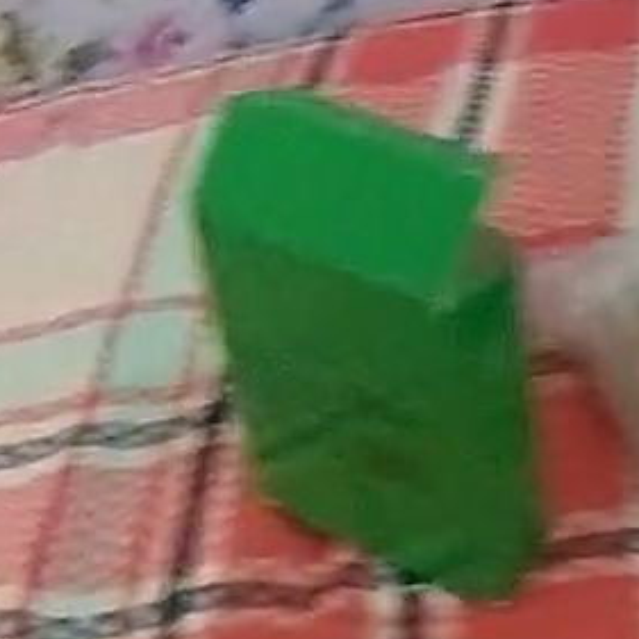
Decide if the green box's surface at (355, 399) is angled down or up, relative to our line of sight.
down

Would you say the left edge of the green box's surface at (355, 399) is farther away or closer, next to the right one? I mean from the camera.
farther away

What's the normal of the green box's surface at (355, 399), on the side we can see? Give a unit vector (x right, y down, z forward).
(-0.63, 0.55, -0.55)

